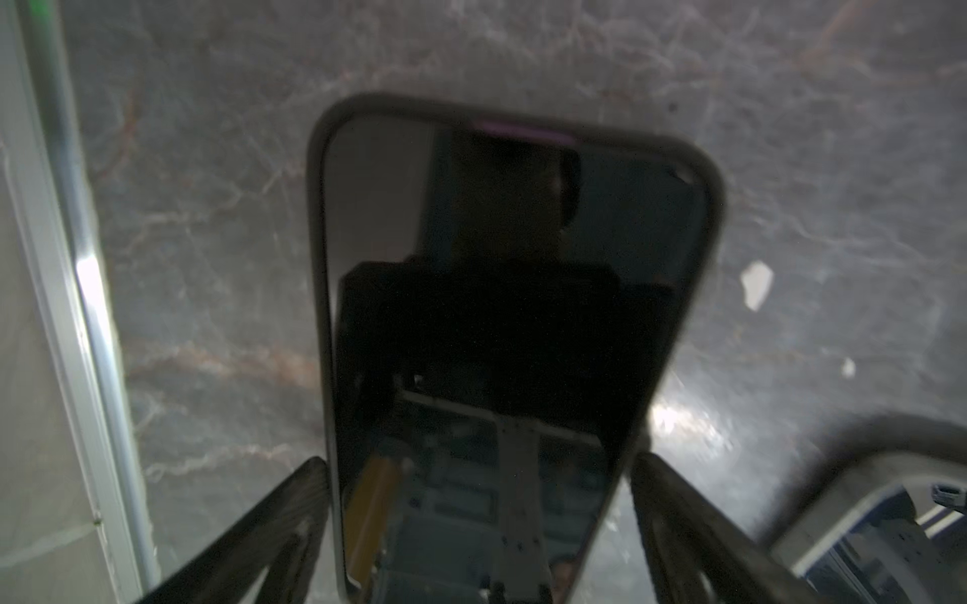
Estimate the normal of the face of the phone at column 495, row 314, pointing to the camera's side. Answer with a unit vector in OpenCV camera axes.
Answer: [-0.03, 0.41, -0.91]
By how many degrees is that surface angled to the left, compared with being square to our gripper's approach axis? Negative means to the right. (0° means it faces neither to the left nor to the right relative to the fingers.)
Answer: 3
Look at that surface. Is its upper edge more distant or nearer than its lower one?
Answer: Nearer.
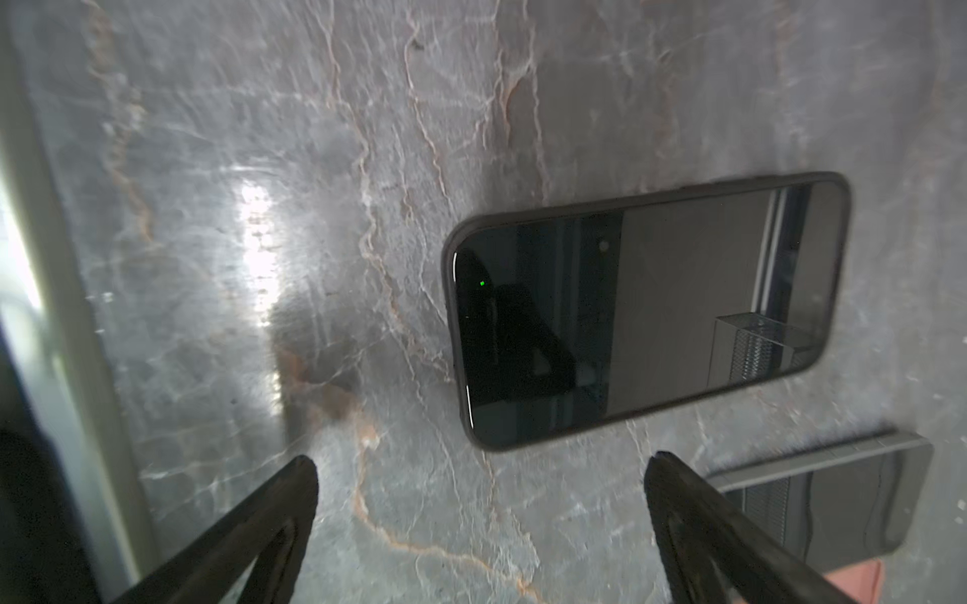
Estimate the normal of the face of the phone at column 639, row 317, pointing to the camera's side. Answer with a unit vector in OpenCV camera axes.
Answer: [0.20, 0.30, -0.93]
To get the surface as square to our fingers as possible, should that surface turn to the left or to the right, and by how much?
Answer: Turn it left by 11°.
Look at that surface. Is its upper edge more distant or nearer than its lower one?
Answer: Nearer.
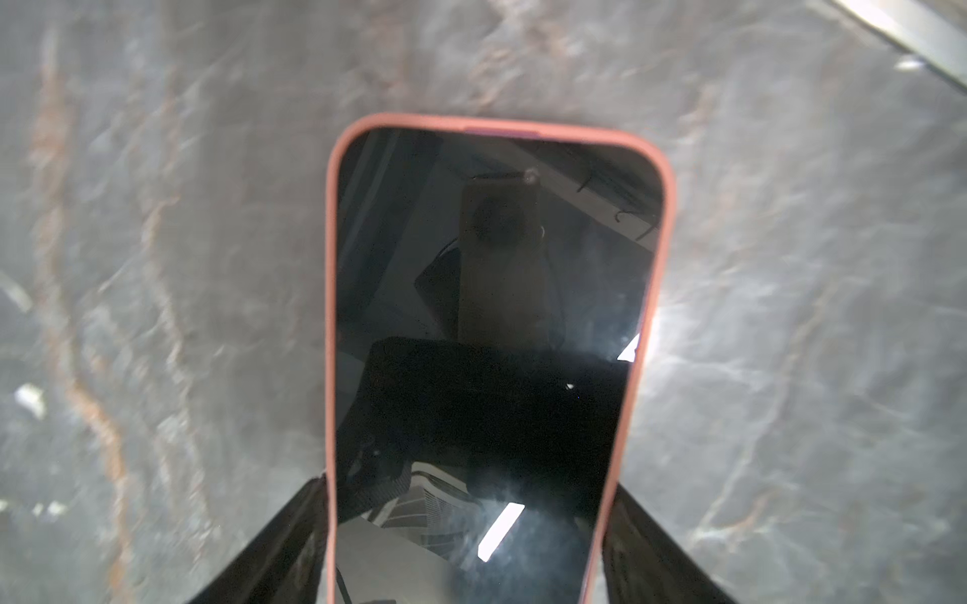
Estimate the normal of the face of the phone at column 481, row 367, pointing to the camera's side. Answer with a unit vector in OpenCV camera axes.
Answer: [-0.06, 0.19, -0.98]
